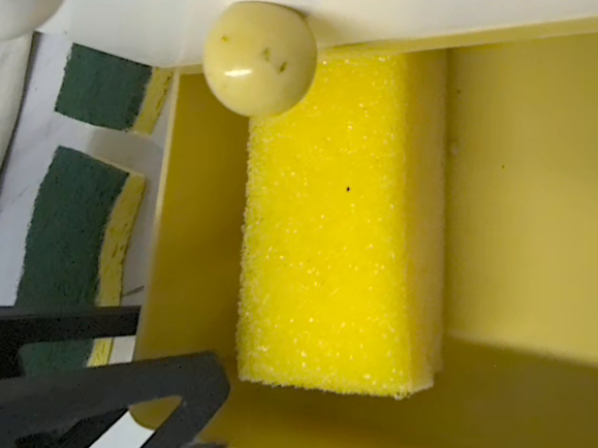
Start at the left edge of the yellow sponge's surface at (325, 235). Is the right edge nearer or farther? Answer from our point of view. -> Nearer
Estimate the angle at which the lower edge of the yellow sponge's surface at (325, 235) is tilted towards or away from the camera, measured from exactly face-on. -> 3° towards the camera
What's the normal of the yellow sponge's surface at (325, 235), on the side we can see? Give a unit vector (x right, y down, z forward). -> x=-0.65, y=-0.05, z=-0.76
